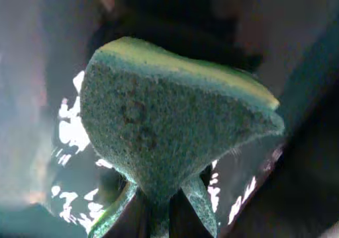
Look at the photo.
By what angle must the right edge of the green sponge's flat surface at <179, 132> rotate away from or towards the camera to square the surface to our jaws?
Turn it away from the camera by 3°.
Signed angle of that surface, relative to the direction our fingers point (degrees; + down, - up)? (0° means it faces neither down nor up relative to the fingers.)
-13
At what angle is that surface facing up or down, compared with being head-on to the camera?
Down by 16°.
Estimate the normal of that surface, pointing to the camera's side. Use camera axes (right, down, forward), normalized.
(-0.01, 0.22, -0.98)
